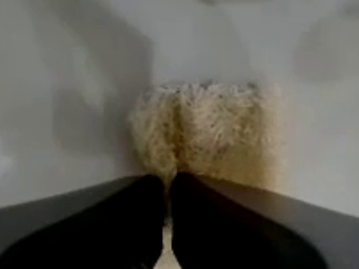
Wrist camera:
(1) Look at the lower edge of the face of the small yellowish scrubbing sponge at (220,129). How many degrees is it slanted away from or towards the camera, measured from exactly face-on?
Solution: 23° away from the camera
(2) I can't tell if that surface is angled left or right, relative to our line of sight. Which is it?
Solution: Right
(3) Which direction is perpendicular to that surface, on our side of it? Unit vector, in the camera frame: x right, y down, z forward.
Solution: (0.14, 0.39, -0.91)
